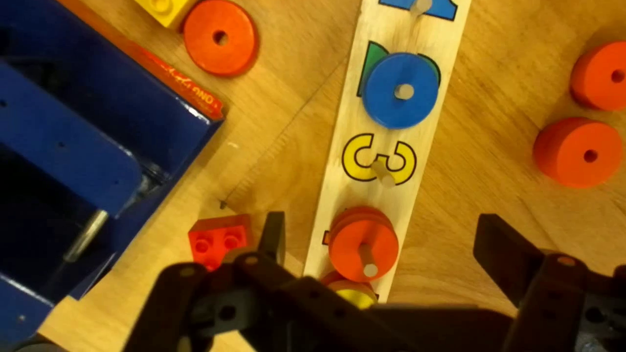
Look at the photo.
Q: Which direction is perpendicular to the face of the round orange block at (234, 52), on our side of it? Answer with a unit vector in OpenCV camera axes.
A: (0.02, 0.26, -0.97)
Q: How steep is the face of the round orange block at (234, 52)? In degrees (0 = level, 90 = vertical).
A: 1 degree.
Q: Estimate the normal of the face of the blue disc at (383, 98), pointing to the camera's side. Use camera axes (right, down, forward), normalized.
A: (0.05, 0.28, -0.96)
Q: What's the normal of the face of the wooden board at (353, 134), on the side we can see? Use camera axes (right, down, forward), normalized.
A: (0.02, 0.24, -0.97)
